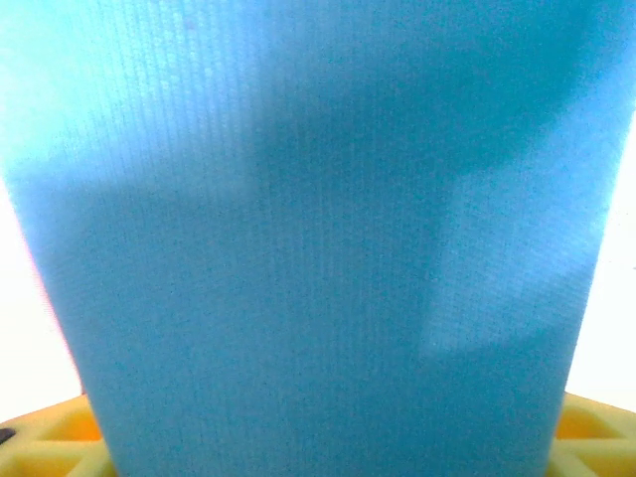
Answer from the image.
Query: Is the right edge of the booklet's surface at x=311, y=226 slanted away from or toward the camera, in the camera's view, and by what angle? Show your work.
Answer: Normal (right, down, forward): (0.03, 0.25, -0.97)
Result: 1° away.
